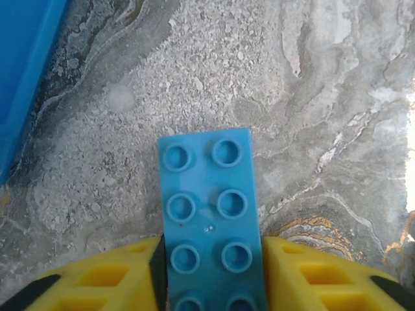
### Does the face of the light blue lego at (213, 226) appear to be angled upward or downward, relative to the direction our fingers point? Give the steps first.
Normal (right, down, forward): x=-0.15, y=-0.08, z=-0.98
Fingers: x=0.02, y=-0.43, z=0.90
Result: Up.

